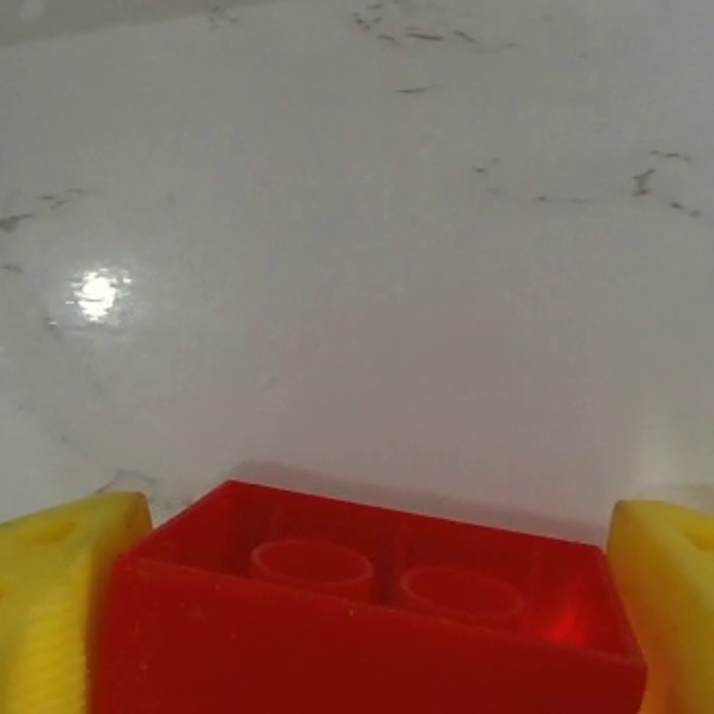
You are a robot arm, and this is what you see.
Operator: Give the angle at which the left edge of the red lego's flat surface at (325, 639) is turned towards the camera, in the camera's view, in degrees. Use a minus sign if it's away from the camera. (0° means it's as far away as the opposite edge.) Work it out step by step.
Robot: Normal (right, down, forward): (-0.18, 0.05, -0.98)
Result: -13
